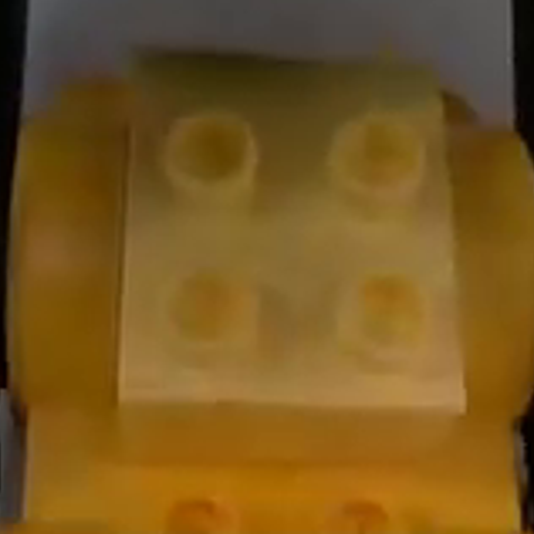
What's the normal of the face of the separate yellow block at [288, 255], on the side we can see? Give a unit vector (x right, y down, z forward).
(0.05, -0.36, -0.93)
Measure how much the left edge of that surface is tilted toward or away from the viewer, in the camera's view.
toward the viewer by 4 deg
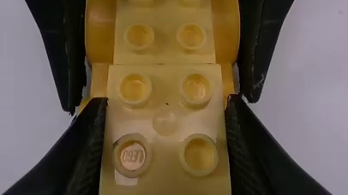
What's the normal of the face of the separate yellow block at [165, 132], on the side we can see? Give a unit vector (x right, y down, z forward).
(0.05, -0.22, -0.97)
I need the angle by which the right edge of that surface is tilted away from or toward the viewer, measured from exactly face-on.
away from the viewer by 2 deg
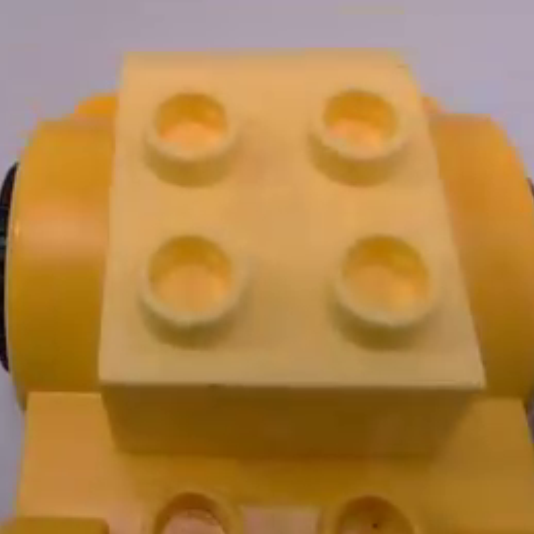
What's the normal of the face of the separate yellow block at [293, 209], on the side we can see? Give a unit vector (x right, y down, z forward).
(0.06, -0.42, -0.90)
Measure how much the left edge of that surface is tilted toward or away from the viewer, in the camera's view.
toward the viewer by 6 deg
